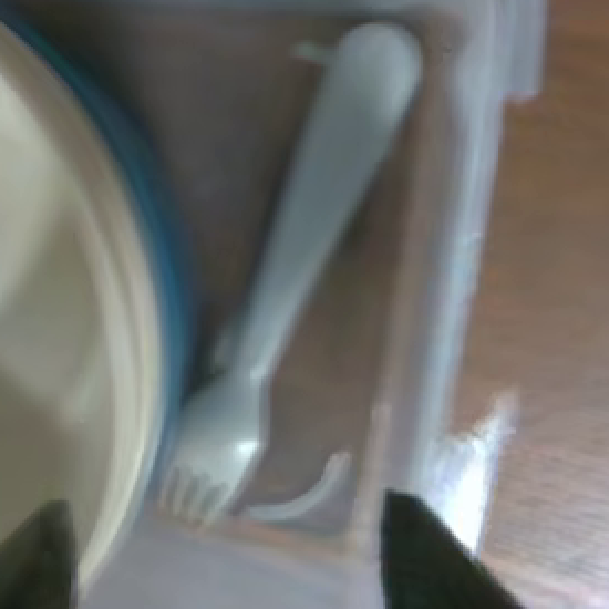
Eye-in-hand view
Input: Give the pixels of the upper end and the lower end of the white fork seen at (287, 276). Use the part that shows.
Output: (390, 24) and (186, 521)
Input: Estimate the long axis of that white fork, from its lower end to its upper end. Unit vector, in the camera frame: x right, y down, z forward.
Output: (0.37, -0.87, -0.32)
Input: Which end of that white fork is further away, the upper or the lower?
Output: lower
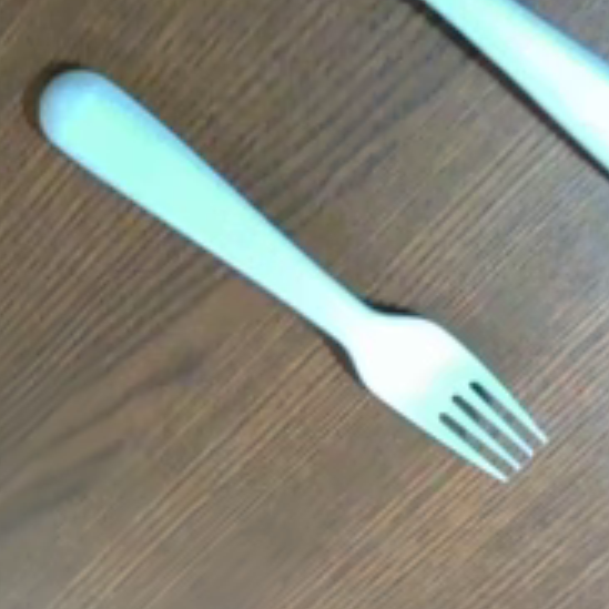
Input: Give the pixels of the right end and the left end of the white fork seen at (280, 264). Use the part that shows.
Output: (532, 455) and (46, 88)
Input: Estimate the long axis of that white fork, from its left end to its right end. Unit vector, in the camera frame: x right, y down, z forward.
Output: (0.76, 0.58, 0.30)
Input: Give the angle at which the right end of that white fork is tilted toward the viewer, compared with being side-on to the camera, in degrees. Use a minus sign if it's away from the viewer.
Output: -16
